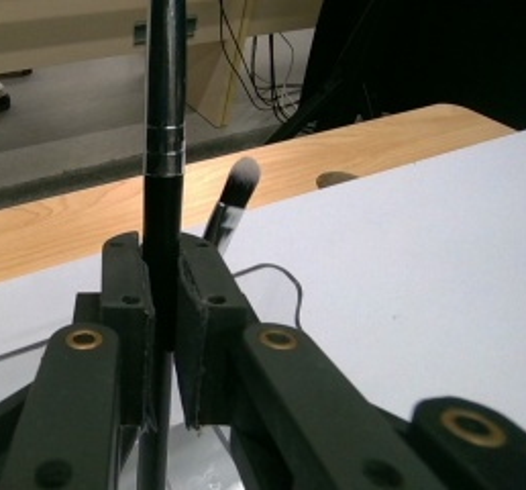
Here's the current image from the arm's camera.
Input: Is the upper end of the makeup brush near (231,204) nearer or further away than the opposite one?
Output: Nearer.
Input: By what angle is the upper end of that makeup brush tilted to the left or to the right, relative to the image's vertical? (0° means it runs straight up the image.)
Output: 25 degrees right.
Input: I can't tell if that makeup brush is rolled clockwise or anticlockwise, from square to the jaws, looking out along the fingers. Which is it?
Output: Clockwise.
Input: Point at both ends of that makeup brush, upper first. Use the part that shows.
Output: (252,159) and (211,247)
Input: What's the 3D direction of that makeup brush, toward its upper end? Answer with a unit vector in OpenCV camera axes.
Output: [0.43, -0.84, -0.34]
